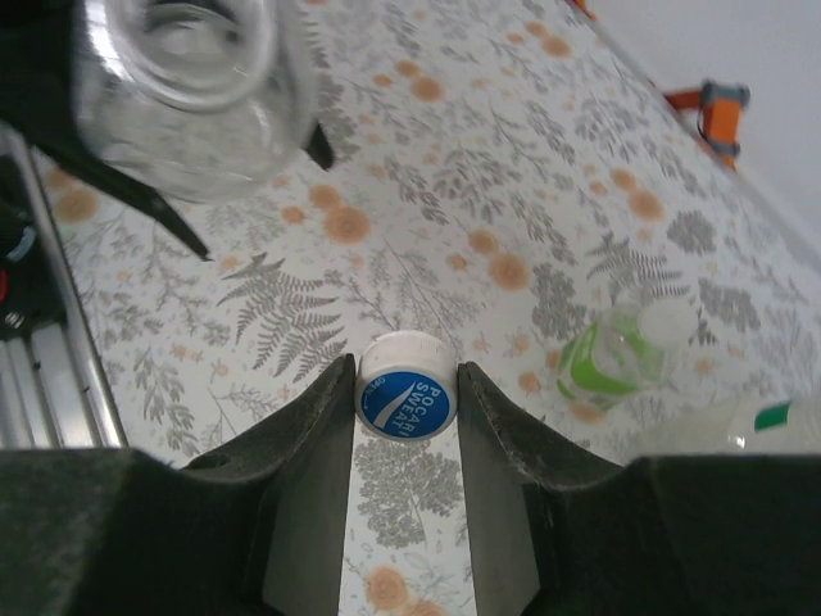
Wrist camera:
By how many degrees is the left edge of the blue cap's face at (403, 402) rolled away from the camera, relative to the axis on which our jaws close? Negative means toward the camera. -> 1
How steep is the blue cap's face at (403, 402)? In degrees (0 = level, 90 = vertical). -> 54°
